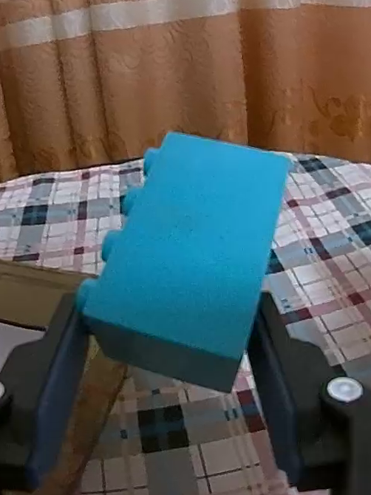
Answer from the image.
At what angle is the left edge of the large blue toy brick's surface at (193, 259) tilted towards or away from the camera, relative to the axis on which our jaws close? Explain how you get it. Normal (right, down, forward): [-0.01, -0.52, -0.85]
Line between the fingertips: [1.00, 0.00, 0.06]
Result: away by 4 deg
